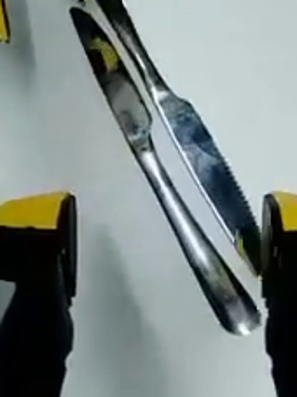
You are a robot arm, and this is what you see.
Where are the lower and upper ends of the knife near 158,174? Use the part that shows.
245,334 and 81,4
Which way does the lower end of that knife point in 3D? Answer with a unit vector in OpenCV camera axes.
(0.41, 0.89, -0.21)
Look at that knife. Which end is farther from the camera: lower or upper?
Upper
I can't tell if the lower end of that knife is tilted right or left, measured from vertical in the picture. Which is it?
Right
